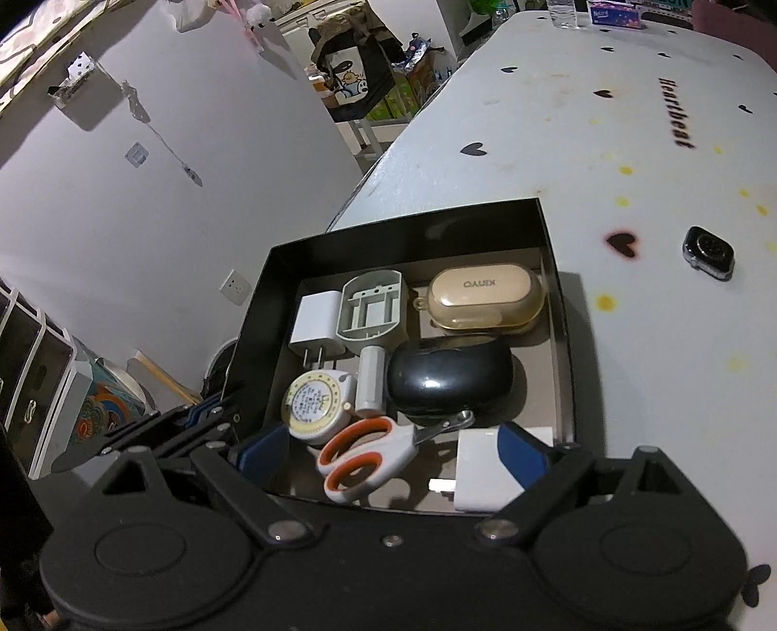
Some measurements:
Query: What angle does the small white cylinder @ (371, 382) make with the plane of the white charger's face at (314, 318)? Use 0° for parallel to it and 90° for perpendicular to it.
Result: 1°.
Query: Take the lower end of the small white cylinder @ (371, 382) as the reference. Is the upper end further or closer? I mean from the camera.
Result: Further.
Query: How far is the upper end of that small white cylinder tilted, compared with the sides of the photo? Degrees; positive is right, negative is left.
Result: 4
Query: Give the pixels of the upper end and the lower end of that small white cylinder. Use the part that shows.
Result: (374, 345) and (369, 418)
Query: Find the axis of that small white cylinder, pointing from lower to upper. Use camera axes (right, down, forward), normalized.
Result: x=0.04, y=-0.83, z=0.55
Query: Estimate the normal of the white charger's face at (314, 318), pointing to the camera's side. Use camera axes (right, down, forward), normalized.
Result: x=-0.32, y=-0.52, z=-0.79
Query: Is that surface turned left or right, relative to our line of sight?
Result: Left.
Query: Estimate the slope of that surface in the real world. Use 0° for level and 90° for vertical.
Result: 2°.
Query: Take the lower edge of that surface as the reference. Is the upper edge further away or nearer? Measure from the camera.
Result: Further away.
